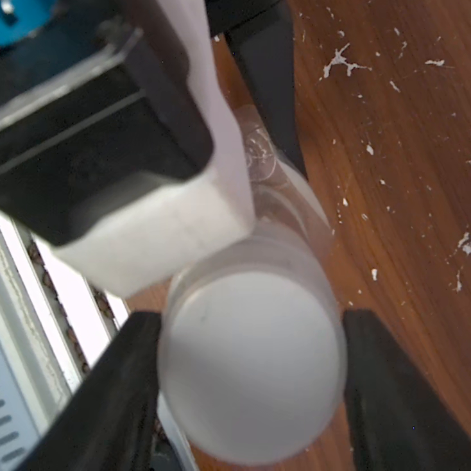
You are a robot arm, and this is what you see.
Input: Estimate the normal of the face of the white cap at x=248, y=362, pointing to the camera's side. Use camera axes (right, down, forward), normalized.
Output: [-0.01, 0.36, -0.93]
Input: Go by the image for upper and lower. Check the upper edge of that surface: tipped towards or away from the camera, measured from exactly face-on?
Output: towards
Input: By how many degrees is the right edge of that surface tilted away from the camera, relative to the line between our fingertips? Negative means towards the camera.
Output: 0
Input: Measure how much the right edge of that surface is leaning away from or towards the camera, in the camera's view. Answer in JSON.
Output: {"direction": "away", "degrees": 1}
